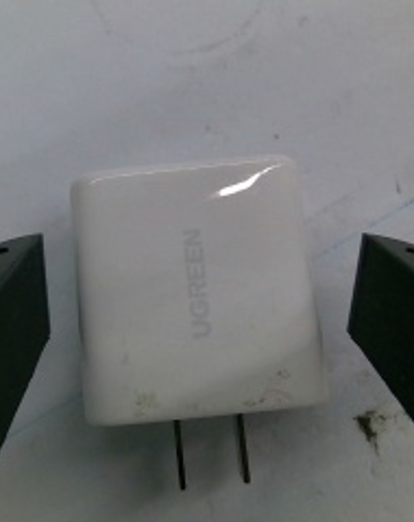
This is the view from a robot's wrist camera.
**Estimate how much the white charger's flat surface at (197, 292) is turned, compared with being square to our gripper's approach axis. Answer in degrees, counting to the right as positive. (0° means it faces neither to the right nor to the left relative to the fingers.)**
-1

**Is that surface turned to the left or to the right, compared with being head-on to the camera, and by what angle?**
4 degrees to the right

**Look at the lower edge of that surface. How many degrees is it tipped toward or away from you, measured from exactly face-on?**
3 degrees toward me

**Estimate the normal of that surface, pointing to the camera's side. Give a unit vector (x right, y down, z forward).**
(0.09, -0.13, -0.99)

